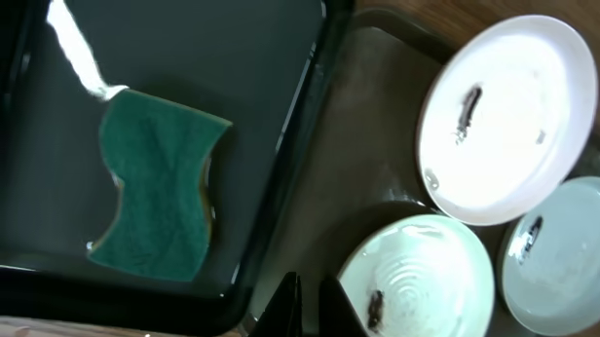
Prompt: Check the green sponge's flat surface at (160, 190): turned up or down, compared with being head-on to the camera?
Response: Down

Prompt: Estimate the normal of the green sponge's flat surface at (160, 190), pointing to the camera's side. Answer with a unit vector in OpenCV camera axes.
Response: x=0.26, y=0.20, z=-0.94

